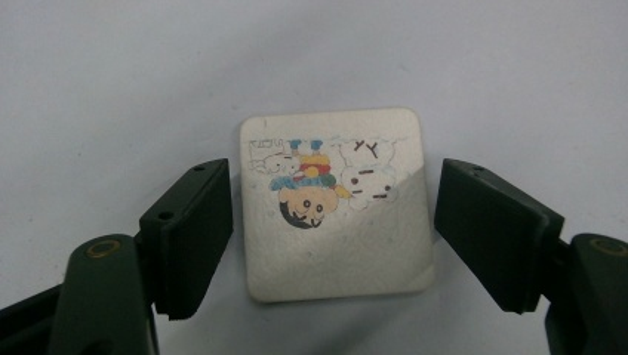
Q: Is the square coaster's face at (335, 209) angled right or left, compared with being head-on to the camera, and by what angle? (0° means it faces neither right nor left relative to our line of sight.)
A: 5 degrees right
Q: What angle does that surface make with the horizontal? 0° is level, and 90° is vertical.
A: 0 degrees
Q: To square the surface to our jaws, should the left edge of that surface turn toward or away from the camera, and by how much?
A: Turn it 1 degree away from the camera
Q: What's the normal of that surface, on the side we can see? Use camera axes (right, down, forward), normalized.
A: (0.01, -0.08, -1.00)
